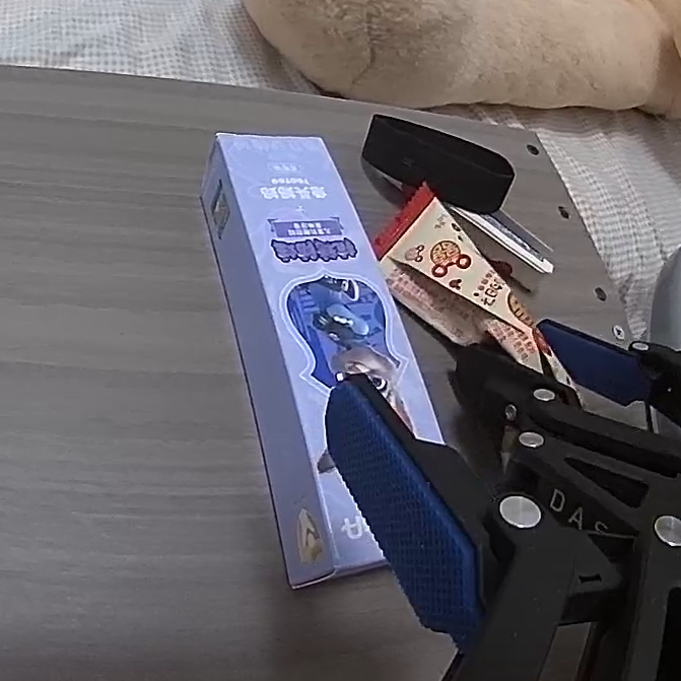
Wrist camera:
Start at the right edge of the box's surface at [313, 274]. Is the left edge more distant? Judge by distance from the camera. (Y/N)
N

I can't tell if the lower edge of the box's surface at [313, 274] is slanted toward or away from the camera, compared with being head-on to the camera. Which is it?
Toward.

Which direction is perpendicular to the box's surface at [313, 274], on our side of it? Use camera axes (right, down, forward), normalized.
x=0.38, y=-0.48, z=-0.79

